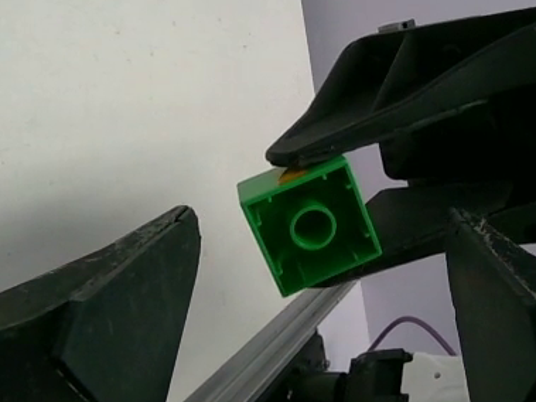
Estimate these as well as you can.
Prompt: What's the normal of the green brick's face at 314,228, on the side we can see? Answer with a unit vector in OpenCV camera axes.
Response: (0.03, 0.30, -0.95)

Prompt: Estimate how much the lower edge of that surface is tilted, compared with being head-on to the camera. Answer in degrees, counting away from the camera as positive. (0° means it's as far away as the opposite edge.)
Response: 20

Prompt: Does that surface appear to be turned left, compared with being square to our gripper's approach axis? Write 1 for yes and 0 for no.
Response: 0

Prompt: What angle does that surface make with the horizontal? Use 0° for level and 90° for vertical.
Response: 64 degrees

